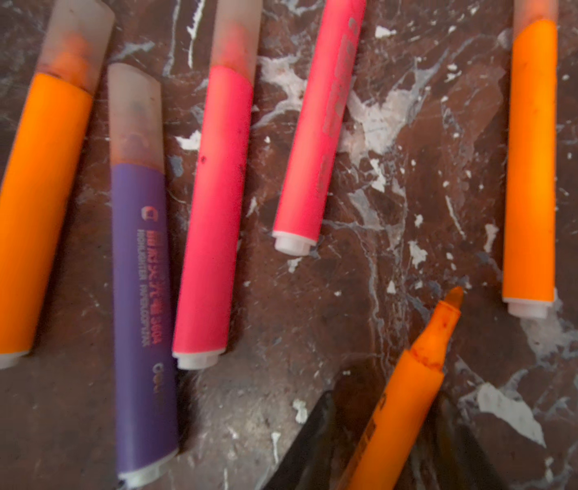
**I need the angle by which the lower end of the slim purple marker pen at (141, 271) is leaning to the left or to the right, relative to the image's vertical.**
Right by 2 degrees.

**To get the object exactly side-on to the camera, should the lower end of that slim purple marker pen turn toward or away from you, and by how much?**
Turn it away from me by 10 degrees.

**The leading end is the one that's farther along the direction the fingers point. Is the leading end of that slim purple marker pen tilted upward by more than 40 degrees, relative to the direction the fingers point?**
Yes.

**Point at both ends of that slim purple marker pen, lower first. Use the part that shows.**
(150, 482) and (133, 66)

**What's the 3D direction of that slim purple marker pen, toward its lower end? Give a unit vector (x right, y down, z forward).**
[0.10, 0.98, -0.17]

